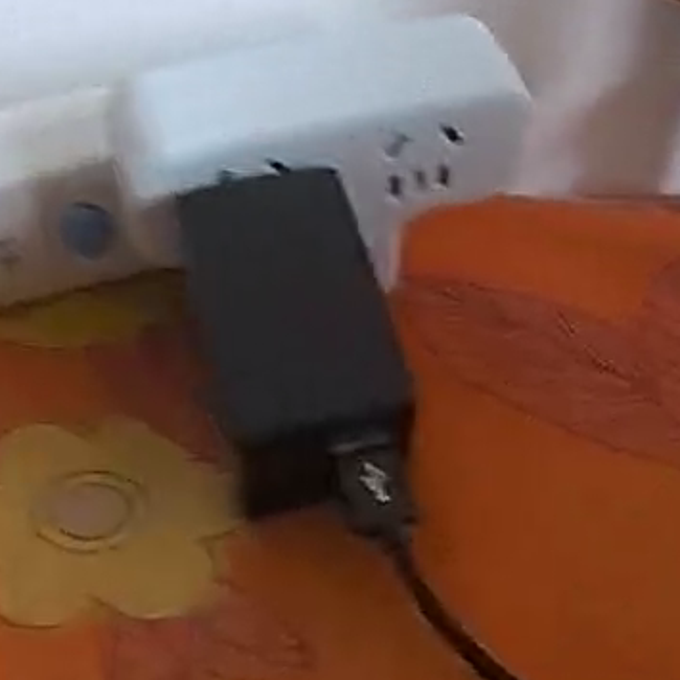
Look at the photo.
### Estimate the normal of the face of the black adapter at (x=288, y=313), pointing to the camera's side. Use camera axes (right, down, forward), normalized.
[0.02, -0.57, -0.82]

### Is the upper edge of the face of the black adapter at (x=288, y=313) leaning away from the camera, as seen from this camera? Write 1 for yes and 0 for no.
1

